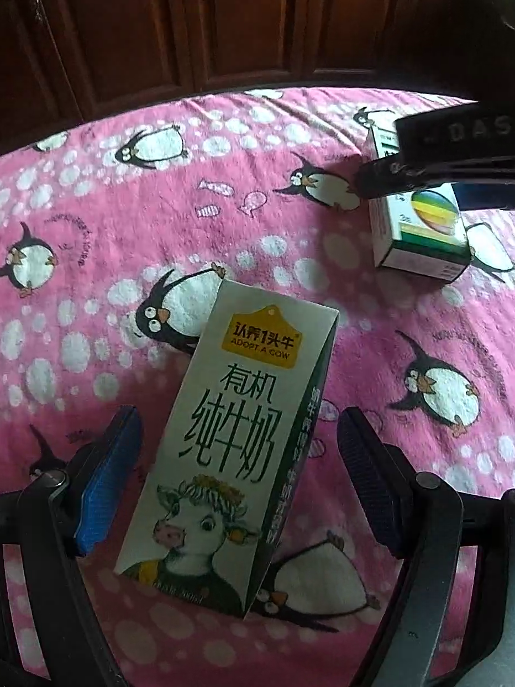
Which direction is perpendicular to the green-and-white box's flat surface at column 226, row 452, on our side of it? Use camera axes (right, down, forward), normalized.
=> [0.01, -0.36, -0.93]
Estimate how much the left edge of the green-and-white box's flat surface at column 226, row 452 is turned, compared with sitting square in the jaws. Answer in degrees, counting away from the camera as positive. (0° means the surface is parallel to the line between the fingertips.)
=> 3
